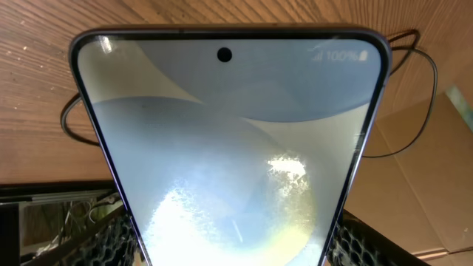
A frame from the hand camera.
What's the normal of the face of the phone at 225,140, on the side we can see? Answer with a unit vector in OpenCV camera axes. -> (-0.06, 0.53, -0.85)
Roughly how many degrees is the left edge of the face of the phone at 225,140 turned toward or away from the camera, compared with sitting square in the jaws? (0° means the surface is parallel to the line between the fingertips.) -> 3° away
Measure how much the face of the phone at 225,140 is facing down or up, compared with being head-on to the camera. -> 34° down
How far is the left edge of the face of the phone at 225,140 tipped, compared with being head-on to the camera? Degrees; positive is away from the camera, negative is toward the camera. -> 7
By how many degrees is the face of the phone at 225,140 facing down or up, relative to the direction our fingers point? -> 6° down
